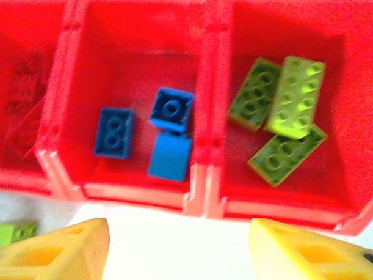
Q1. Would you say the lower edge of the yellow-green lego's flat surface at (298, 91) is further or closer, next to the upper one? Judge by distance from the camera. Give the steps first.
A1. Normal (right, down, forward): x=-0.10, y=-0.22, z=-0.97
Result: closer

